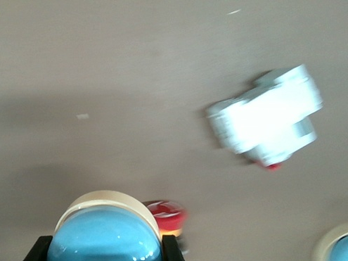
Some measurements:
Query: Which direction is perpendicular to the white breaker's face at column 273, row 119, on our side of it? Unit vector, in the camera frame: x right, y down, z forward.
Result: [0.23, 0.15, -0.96]
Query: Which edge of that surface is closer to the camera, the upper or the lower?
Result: Upper
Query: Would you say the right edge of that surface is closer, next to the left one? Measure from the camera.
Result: No
